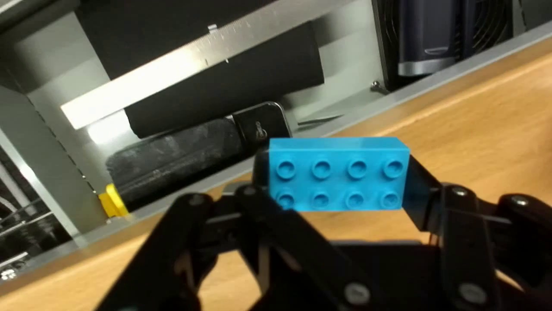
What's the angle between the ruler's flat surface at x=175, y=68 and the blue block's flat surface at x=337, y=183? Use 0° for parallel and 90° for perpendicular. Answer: 6°
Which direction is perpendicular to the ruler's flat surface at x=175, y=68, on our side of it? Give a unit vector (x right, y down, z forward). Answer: (0.00, 0.34, -0.94)
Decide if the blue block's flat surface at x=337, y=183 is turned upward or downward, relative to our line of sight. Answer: Down
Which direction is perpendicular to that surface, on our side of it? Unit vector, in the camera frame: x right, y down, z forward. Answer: (0.01, 0.24, -0.97)
